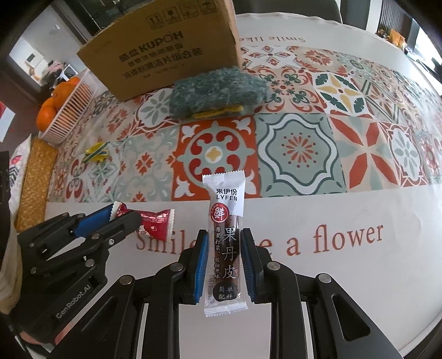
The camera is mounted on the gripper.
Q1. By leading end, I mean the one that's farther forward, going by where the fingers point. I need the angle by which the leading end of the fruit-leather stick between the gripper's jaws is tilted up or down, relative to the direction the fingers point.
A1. 61 degrees up.

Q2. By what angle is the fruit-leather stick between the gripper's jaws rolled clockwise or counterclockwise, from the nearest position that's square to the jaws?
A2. 3 degrees clockwise.

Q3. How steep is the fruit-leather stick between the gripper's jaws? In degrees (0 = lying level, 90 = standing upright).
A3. 1 degree.

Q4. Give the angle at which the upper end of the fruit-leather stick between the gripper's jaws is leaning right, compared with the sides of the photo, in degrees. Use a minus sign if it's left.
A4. 2

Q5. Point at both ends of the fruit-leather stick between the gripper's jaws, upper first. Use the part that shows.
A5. (227, 170) and (221, 317)

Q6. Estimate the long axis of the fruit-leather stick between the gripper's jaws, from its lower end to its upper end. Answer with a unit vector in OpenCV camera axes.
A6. [0.05, -0.95, 0.30]

